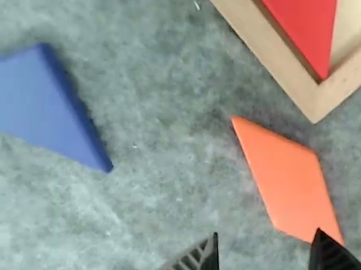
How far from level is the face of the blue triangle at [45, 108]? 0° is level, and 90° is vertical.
2°
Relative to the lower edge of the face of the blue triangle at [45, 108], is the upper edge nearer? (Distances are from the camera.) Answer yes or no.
Yes
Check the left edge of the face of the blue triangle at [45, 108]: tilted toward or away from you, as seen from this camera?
Away from me
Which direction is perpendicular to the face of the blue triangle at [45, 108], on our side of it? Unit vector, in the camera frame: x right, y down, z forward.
[-0.15, 0.28, -0.95]
